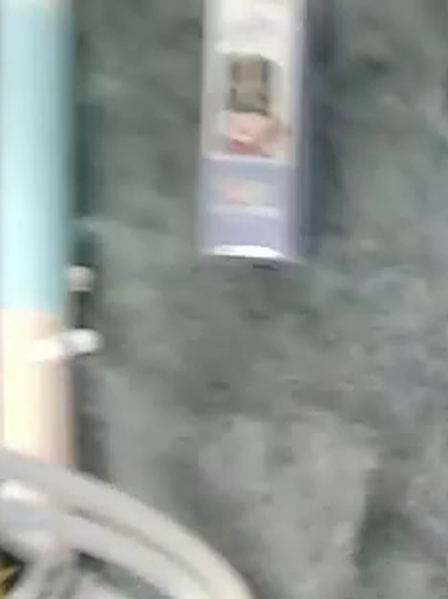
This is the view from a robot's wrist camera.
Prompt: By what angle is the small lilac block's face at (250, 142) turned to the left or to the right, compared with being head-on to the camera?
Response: Left by 19 degrees

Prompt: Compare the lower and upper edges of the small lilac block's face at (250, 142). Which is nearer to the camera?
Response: Lower

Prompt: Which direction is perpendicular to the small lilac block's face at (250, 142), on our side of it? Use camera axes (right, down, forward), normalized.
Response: x=-0.36, y=-0.08, z=-0.93

